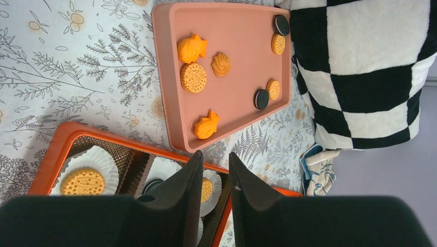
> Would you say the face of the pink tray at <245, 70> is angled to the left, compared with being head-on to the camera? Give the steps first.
Normal (right, down, forward): (0.70, 0.18, -0.69)
Result: no
